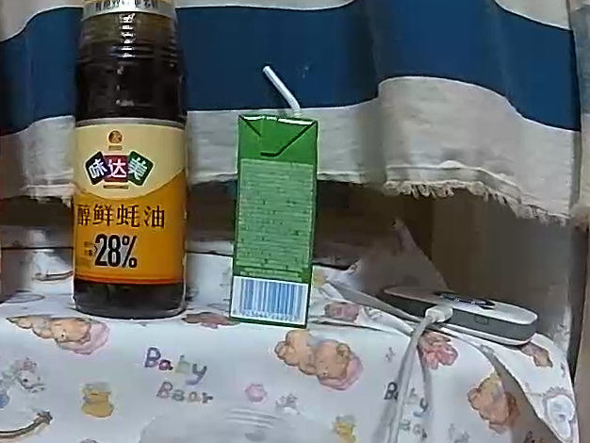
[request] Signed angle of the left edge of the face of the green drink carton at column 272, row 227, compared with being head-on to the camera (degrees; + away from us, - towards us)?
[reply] -1
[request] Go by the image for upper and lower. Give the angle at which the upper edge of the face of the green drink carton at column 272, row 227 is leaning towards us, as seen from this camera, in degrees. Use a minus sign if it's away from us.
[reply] 1
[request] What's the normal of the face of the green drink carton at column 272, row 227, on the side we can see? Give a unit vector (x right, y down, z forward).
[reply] [0.06, 0.01, -1.00]
